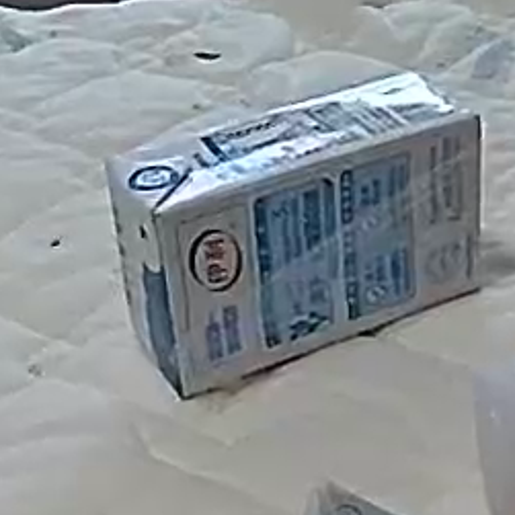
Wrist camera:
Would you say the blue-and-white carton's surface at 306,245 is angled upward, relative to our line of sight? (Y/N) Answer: N
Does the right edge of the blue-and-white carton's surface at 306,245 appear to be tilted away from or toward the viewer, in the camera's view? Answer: Away
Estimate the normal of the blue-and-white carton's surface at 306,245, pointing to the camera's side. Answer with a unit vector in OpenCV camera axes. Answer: [0.43, 0.43, -0.80]
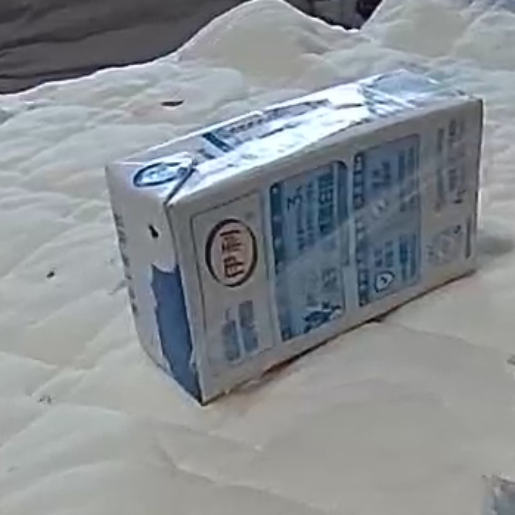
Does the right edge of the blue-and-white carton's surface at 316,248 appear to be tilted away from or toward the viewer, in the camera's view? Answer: Away
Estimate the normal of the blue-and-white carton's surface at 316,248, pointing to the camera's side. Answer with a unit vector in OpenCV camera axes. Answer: [0.53, 0.37, -0.76]
